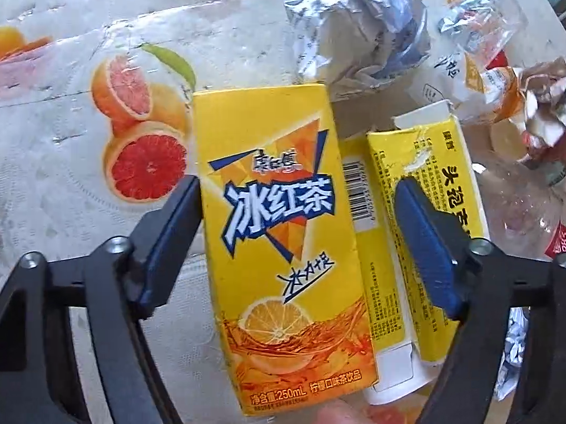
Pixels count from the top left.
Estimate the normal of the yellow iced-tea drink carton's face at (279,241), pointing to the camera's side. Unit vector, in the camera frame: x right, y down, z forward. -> x=0.16, y=-0.04, z=-0.99
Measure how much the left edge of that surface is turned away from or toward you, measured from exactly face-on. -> toward me by 9°
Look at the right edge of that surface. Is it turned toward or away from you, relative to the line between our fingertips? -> away from me
